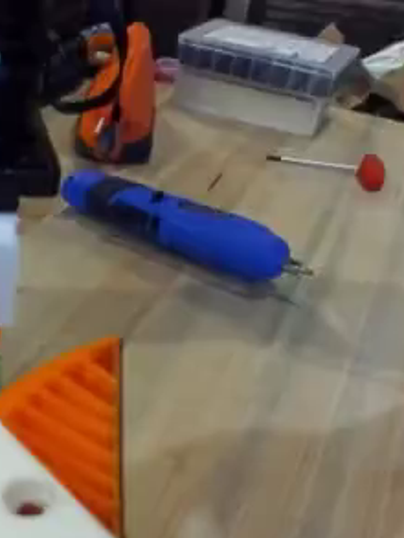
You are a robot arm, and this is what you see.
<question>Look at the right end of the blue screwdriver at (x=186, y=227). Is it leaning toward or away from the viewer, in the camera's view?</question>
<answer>Toward.</answer>
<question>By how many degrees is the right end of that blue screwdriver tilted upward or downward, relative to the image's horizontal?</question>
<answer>Down by 21°.</answer>
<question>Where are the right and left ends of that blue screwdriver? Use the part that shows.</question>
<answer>(x=310, y=274) and (x=64, y=181)</answer>
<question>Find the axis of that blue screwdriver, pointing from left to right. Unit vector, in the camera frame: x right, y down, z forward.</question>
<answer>x=0.87, y=0.35, z=-0.35</answer>
